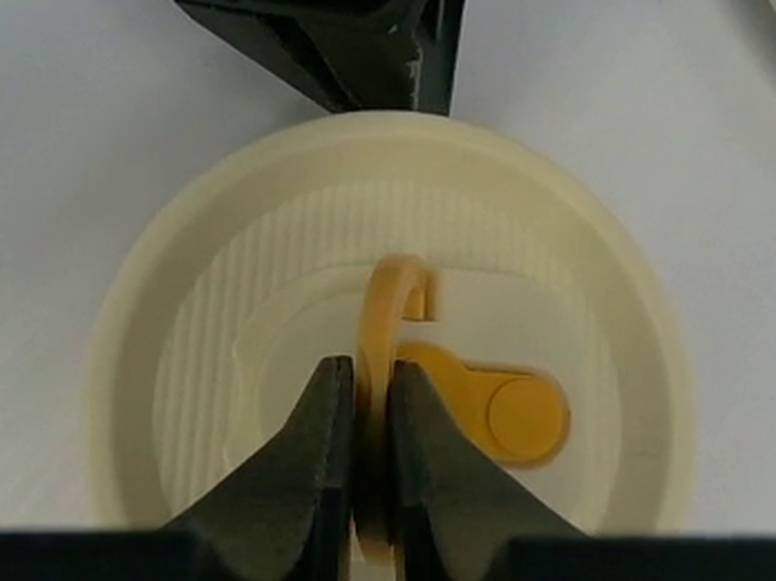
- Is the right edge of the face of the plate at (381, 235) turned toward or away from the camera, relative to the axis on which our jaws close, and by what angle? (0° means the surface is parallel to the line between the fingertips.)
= 7 degrees away
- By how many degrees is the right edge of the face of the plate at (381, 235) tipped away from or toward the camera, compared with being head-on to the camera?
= 7 degrees away
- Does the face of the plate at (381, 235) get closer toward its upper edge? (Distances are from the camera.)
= nope
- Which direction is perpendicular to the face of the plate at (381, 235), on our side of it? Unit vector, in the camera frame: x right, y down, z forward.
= [0.12, -0.09, -0.99]
